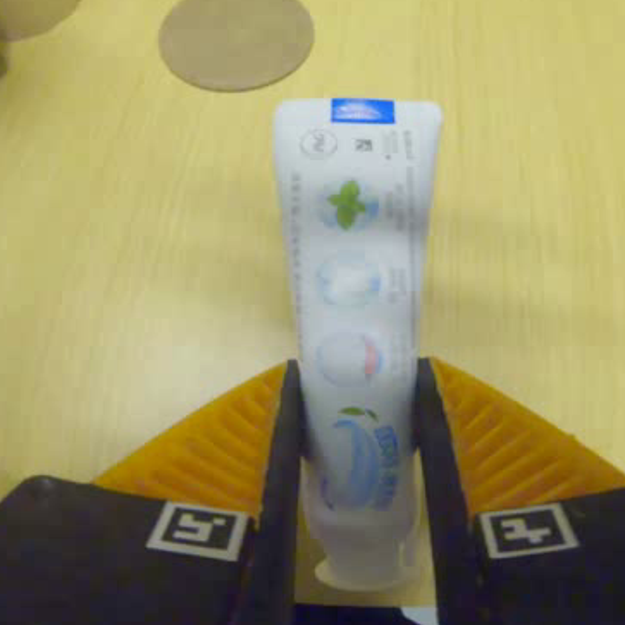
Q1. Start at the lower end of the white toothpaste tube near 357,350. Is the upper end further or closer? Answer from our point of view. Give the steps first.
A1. Ends: upper 351,99; lower 367,591
Axis, lower to upper (right, down, forward): (-0.03, -0.94, -0.33)
Result: closer

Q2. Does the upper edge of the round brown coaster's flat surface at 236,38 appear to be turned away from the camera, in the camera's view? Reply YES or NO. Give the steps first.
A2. Normal (right, down, forward): (0.03, -0.18, -0.98)
Result: YES

